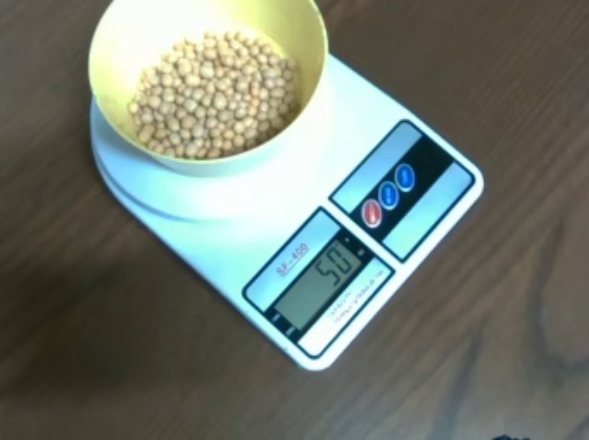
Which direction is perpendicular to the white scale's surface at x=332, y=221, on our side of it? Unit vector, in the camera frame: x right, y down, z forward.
x=0.08, y=-0.30, z=-0.95
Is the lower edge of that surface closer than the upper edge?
yes
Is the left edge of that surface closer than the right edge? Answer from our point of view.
yes
